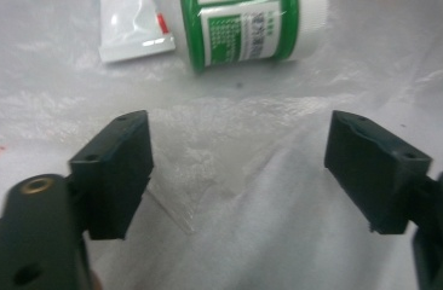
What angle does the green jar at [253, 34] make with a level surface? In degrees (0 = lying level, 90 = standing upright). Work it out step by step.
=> Ends: right [324, 33]; left [185, 36]
Axis, left to right (right, down, forward): (0.99, -0.09, 0.14)
Up: (0.04, -0.41, -0.91)
Result: 3 deg.
